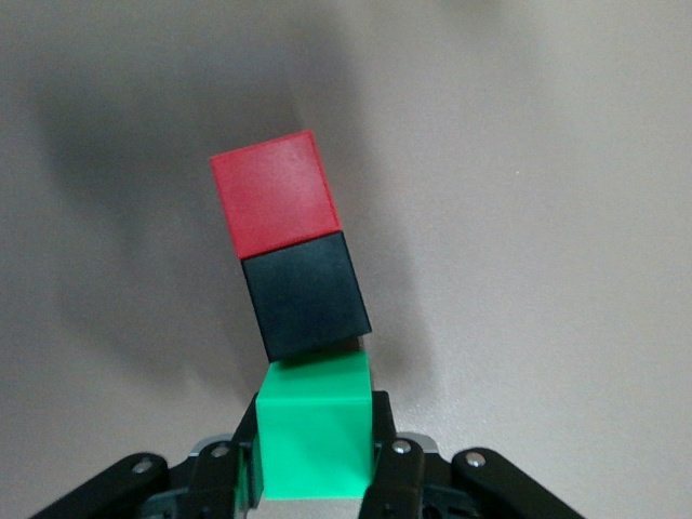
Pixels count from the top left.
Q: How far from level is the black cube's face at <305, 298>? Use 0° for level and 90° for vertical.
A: 1 degree.
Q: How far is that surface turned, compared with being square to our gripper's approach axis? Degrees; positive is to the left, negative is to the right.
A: -3
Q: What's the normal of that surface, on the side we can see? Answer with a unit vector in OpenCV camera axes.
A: (0.05, -0.07, -1.00)
